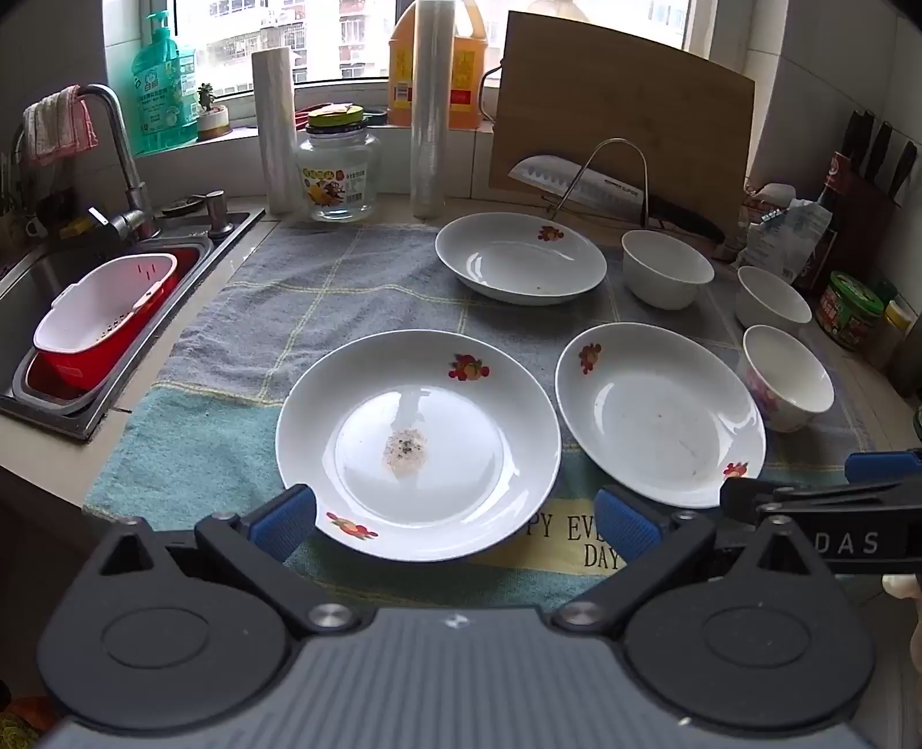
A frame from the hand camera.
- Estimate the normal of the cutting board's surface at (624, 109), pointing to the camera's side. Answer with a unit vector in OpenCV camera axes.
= (-0.07, 0.43, -0.90)
